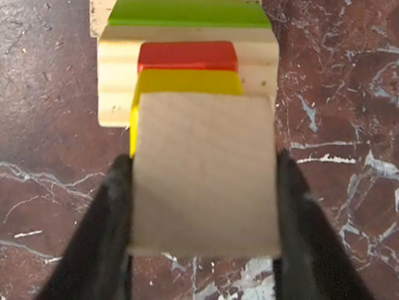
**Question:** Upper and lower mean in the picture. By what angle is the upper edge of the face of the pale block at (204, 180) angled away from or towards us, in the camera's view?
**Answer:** 1° away

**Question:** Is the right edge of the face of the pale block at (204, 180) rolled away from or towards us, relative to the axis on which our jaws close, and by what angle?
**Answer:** 0°

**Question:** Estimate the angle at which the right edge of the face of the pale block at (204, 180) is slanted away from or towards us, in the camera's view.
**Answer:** 1° away

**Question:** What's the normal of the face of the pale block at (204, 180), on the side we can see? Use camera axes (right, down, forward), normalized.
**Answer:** [0.01, -0.08, -1.00]

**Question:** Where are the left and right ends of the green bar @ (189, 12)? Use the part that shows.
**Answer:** (109, 9) and (270, 15)

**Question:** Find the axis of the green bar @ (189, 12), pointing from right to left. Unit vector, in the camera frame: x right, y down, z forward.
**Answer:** [-1.00, -0.03, -0.05]

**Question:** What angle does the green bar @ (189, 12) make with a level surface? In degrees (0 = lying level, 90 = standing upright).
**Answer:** 1°

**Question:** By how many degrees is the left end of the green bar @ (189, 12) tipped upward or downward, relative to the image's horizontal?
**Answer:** 2° up

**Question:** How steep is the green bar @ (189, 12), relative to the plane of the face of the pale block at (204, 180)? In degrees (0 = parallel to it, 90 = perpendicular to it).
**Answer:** 2°

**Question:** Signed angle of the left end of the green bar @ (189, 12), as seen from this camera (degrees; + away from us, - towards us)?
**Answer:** -1

